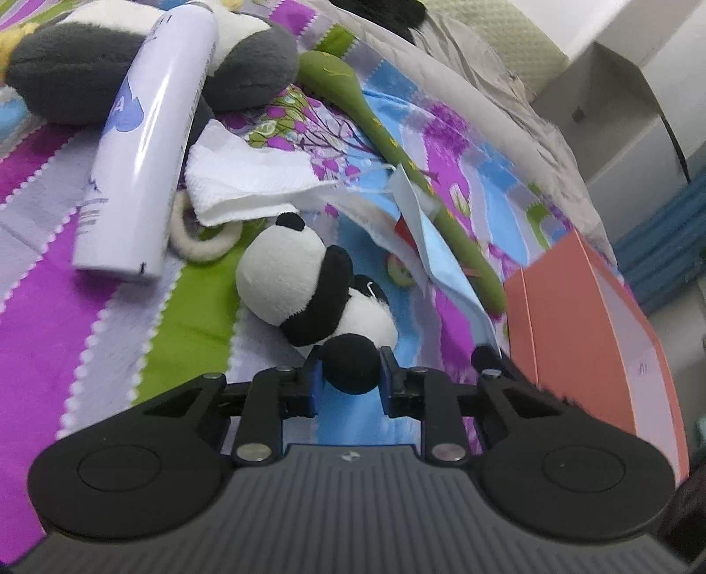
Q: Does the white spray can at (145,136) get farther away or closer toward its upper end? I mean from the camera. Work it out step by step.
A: Ends: upper (202,3); lower (116,278)
Axis, lower to upper (right, down, forward): x=0.01, y=-0.99, z=0.12
Result: Farther away.
